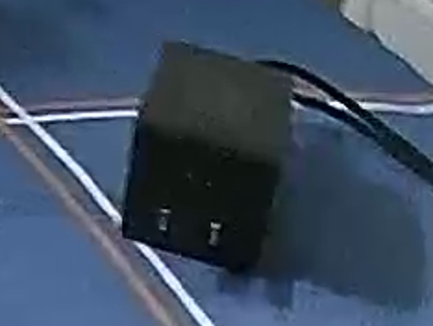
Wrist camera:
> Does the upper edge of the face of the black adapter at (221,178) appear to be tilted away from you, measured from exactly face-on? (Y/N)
N
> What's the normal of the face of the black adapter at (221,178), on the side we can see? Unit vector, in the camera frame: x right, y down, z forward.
(-0.07, 0.41, -0.91)
